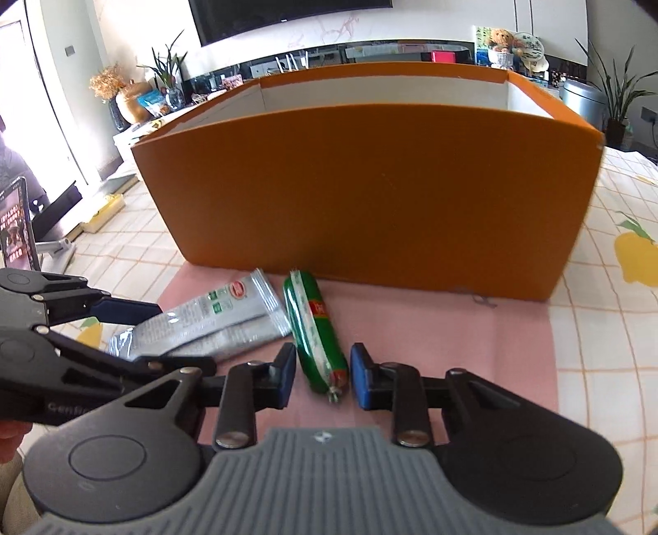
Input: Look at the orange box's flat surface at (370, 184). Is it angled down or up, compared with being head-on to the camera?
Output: Down.
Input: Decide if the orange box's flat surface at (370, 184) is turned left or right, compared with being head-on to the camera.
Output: Left.
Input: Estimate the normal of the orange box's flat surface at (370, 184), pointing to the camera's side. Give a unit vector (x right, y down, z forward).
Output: x=-0.28, y=0.68, z=-0.68
